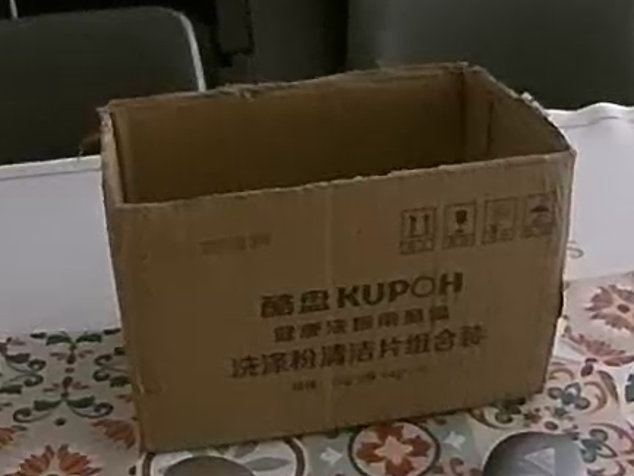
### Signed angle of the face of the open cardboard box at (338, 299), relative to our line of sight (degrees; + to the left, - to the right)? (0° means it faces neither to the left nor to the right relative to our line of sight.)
-17

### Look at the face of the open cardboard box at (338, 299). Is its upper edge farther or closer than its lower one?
closer

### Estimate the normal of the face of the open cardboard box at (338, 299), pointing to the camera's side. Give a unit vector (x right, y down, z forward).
(0.23, 0.49, -0.84)

